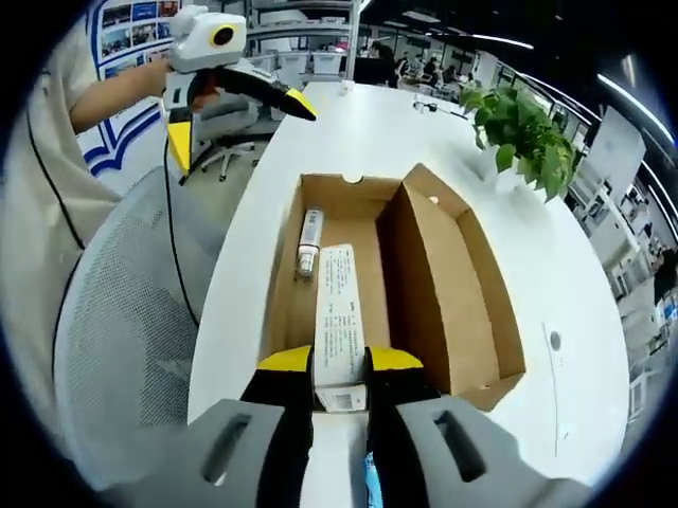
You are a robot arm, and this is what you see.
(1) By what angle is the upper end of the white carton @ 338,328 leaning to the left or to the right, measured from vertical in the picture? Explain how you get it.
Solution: Ends: upper 339,245; lower 337,411
Result: 1 degree right.
